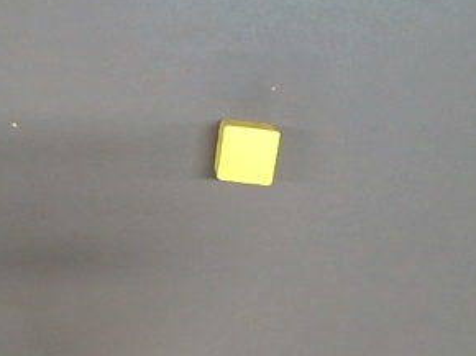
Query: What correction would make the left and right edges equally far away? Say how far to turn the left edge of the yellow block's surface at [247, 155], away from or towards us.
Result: Turn it away from us by 3 deg.
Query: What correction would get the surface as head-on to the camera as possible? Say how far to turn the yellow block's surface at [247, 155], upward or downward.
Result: Turn it up by 8 deg.
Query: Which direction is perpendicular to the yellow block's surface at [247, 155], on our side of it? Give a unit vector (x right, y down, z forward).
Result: (0.04, 0.17, -0.99)
